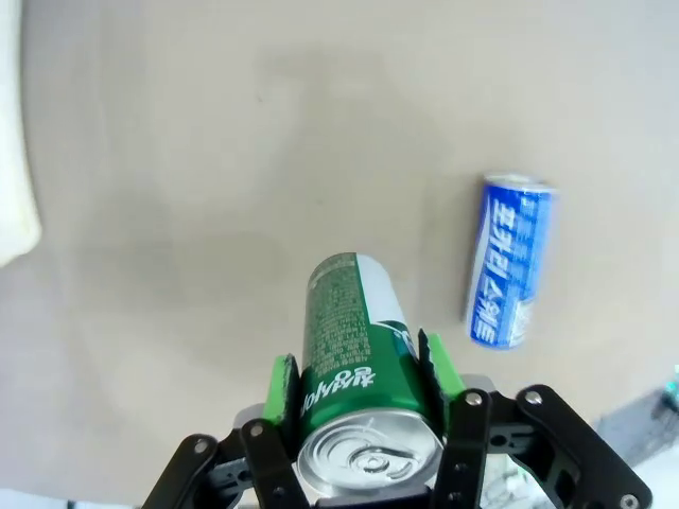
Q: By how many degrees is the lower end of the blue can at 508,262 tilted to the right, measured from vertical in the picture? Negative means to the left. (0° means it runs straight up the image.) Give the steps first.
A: Ends: lower 490,347; upper 521,175
Result: -10
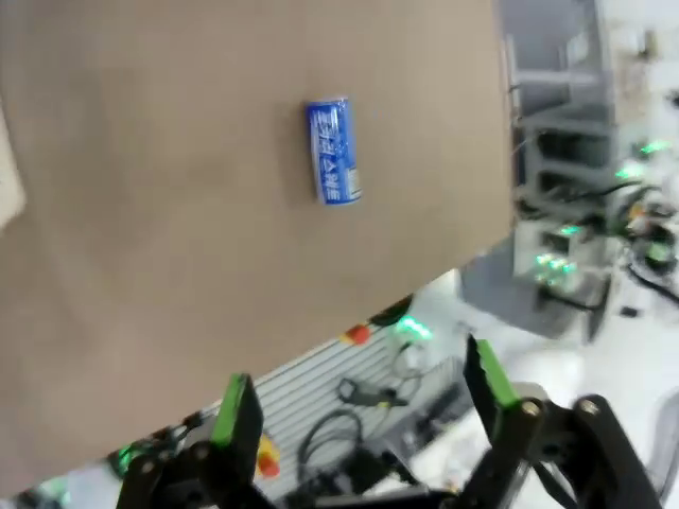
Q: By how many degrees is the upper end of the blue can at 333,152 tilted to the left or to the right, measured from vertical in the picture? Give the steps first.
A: Ends: upper 327,99; lower 340,204
Result: left by 7 deg
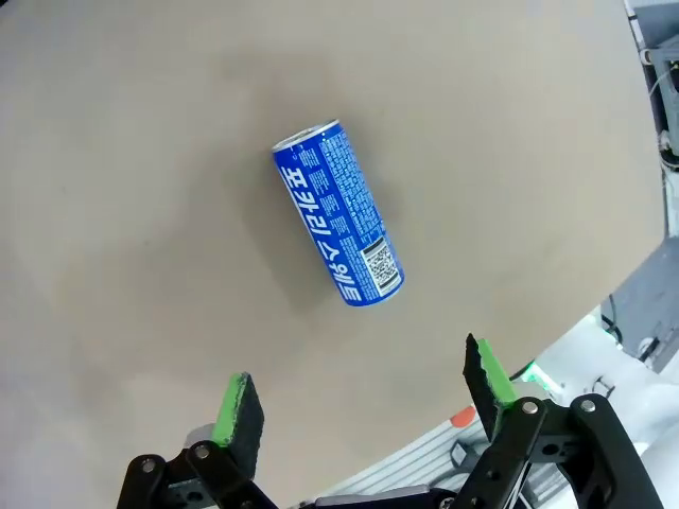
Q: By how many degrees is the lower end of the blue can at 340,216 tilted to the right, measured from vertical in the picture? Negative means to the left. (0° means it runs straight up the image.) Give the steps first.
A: Ends: lower 380,301; upper 299,132
Result: 26
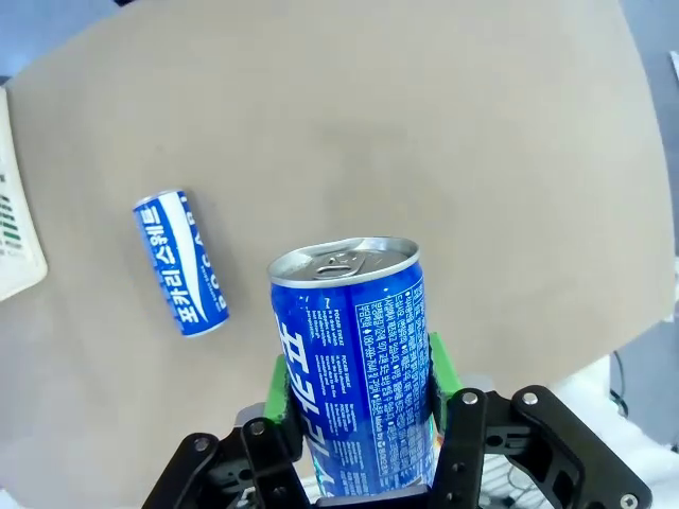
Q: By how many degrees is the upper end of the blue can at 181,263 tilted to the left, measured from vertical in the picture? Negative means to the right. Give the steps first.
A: Ends: upper 158,194; lower 207,331
Result: 20
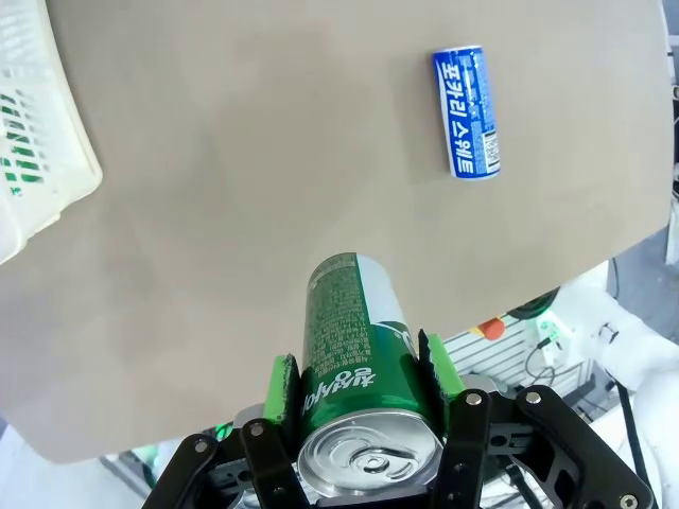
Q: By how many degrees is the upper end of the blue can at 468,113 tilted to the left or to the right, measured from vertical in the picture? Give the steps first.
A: Ends: upper 457,47; lower 475,179
Result: left by 8 deg
